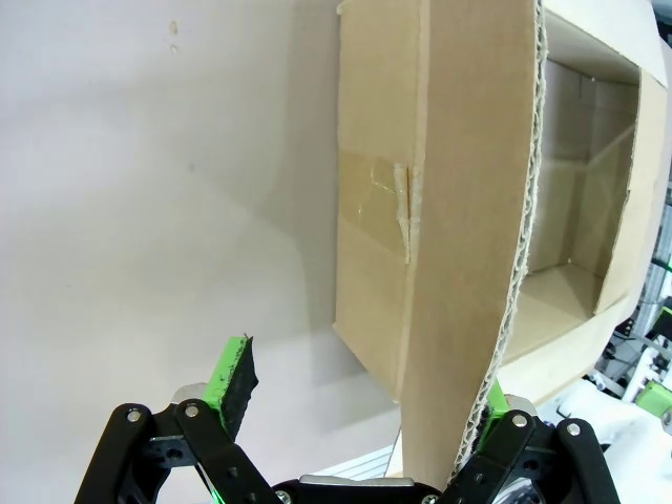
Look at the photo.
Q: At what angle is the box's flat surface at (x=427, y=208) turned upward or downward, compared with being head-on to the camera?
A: 3 degrees down
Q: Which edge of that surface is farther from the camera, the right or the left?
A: left
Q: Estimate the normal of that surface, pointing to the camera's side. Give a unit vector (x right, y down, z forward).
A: [-0.97, 0.06, -0.24]
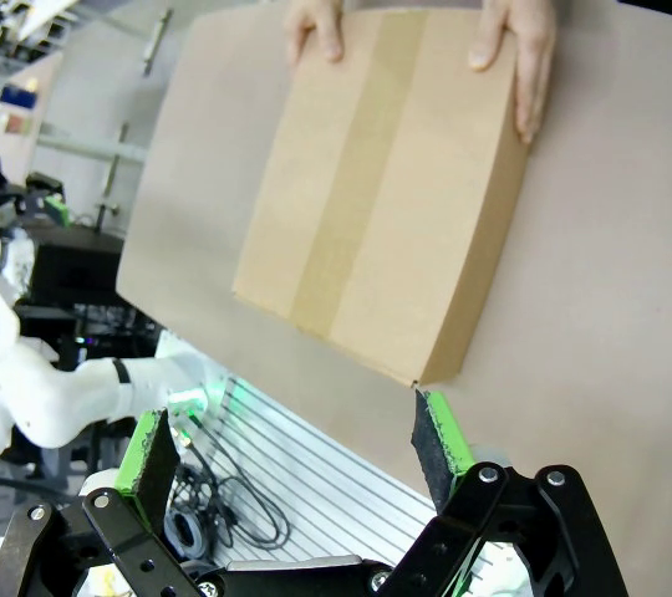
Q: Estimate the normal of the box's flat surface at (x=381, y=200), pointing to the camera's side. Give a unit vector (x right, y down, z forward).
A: [-0.56, -0.06, -0.83]
